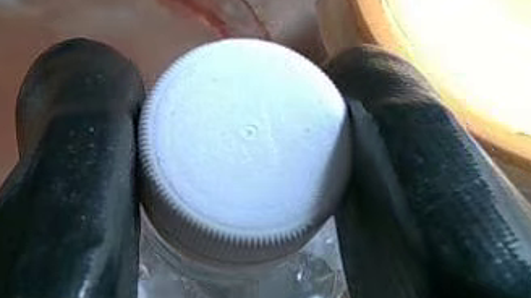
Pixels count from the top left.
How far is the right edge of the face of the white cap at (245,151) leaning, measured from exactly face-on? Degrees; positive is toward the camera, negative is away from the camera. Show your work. Normal (right, down, forward): x=0.20, y=-0.36, z=-0.91
Result: -11
